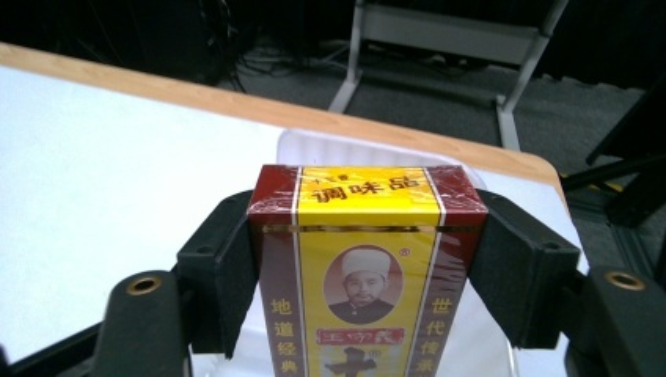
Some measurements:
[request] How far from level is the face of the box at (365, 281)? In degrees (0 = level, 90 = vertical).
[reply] 70 degrees
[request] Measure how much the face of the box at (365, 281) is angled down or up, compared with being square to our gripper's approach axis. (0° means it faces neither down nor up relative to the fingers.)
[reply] Down by 9 degrees
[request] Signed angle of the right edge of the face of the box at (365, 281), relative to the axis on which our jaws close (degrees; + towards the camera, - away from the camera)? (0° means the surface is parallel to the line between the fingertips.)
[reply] -1
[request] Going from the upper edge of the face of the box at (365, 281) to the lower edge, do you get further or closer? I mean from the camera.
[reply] Further
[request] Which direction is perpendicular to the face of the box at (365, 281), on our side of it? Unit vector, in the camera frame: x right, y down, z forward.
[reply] [0.02, 0.46, -0.89]
